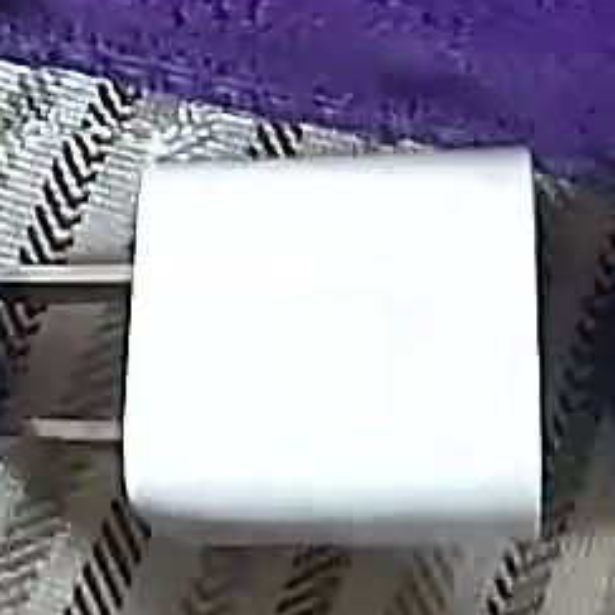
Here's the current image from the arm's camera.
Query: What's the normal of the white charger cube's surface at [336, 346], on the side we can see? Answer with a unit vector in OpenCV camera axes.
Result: (-0.12, -0.14, -0.98)
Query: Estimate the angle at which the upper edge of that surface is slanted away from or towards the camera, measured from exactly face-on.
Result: away by 7°
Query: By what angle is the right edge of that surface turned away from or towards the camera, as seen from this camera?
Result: towards by 6°
